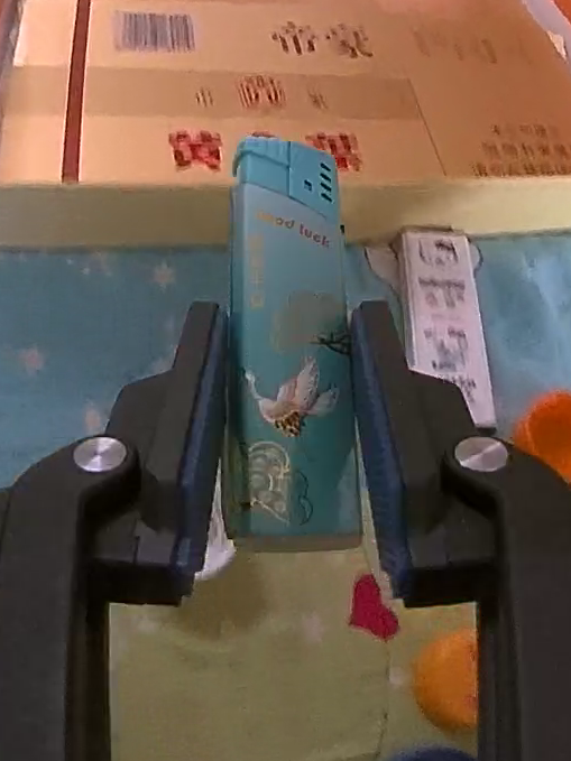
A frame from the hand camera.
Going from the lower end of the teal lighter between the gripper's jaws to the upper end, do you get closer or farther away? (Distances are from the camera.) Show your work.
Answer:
Ends: upper (285, 135); lower (294, 549)
Axis, lower to upper (right, down, forward): [-0.02, -0.96, 0.28]
Result: farther away
